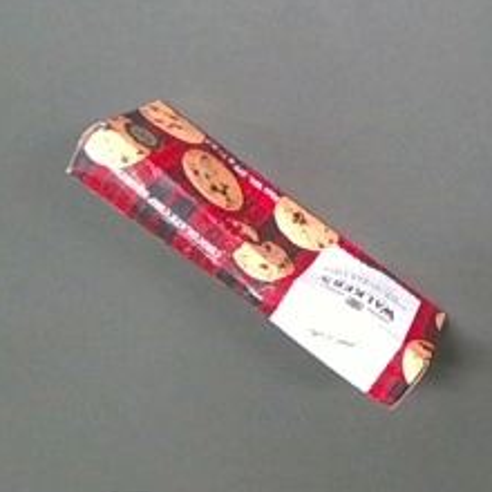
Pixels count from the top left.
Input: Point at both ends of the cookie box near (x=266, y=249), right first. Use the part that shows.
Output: (x=422, y=374) and (x=100, y=115)
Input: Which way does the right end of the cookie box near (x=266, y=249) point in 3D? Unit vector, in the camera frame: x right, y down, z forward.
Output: x=0.77, y=0.63, z=-0.12
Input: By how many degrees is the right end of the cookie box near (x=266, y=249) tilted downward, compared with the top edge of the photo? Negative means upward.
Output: 39
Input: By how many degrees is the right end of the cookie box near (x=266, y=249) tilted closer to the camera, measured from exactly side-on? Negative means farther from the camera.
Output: 6
